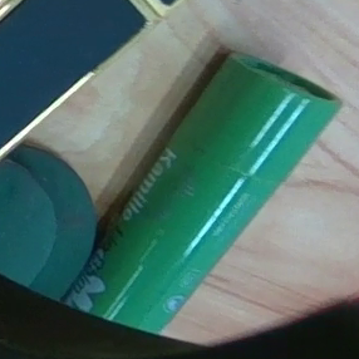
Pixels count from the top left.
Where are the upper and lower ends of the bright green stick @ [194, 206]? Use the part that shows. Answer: [293, 73] and [103, 329]
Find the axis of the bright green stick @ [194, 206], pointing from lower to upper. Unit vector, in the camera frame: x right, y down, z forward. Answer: x=0.51, y=-0.82, z=-0.25
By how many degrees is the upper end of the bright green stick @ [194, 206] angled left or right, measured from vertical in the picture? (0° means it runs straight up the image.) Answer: 36° right
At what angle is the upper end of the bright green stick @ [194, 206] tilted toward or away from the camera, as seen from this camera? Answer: 16° toward
